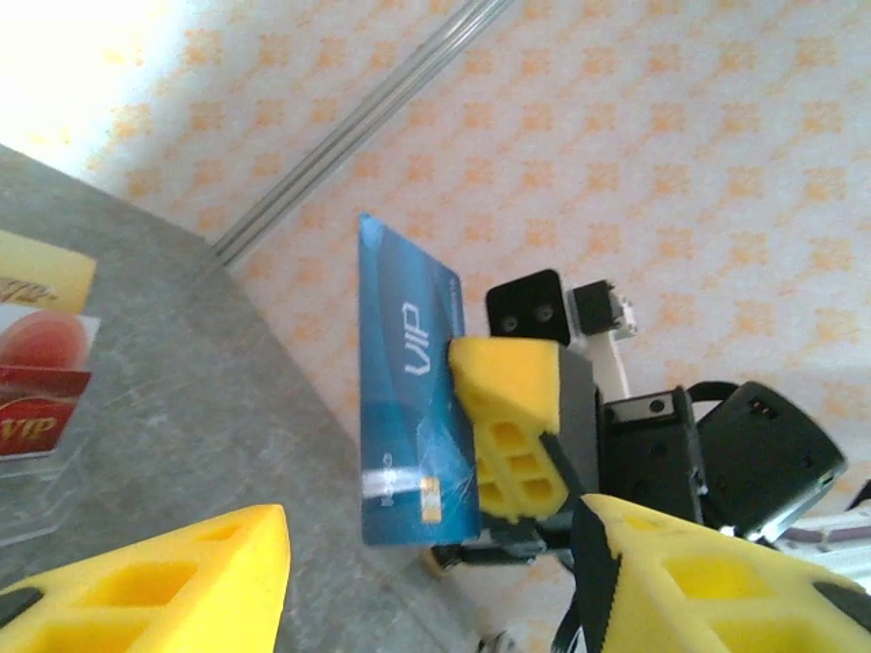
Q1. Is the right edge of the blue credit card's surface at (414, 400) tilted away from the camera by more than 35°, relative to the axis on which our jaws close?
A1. yes

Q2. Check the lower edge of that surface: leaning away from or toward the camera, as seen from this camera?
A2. toward

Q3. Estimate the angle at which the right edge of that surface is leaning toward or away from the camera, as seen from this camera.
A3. away by 53°

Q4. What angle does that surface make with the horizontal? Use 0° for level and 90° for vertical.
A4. 36°

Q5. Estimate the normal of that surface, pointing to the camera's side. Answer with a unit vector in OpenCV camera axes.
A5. (0.81, -0.24, -0.53)

